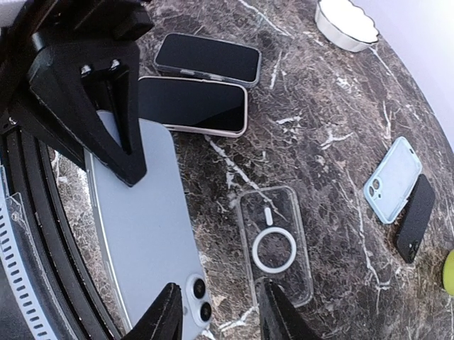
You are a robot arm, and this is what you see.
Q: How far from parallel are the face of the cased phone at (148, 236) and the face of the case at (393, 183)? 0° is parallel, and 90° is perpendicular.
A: 51°
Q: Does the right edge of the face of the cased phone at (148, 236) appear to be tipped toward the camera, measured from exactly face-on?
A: No
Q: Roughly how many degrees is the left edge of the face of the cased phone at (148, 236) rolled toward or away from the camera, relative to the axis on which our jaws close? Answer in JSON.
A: {"direction": "toward", "degrees": 56}
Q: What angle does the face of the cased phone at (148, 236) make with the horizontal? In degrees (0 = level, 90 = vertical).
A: 49°
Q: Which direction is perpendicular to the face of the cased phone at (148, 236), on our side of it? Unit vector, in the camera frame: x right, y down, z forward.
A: (0.84, -0.25, -0.48)
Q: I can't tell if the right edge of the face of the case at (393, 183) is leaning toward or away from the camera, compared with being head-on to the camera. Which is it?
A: Away
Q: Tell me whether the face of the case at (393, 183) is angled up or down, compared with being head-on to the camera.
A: Up
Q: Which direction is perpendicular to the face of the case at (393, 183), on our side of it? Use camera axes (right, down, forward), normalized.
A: (0.14, -0.23, -0.96)
